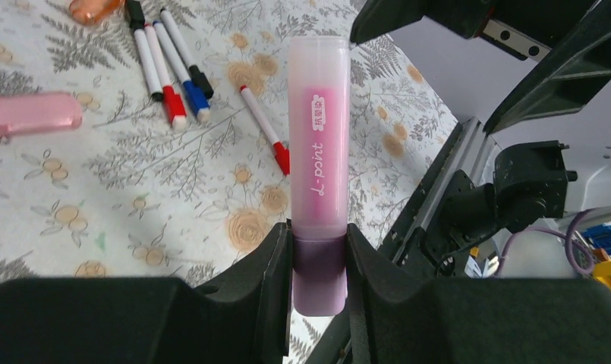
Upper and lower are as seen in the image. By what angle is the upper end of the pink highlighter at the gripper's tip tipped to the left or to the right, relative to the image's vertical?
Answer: 0 degrees
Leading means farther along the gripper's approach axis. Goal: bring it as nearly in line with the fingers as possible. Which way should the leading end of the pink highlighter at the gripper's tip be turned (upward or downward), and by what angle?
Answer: Turn it down by 54 degrees
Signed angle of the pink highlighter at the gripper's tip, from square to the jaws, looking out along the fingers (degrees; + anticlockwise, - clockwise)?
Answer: 0
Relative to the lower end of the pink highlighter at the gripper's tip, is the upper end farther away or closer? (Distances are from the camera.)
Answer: Closer
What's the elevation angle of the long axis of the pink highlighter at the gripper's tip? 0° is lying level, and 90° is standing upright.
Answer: 35 degrees
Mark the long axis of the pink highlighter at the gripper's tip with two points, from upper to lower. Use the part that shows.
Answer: (317, 36) and (319, 315)
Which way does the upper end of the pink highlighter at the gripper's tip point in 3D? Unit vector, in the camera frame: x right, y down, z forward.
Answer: [-0.01, -0.97, -0.23]
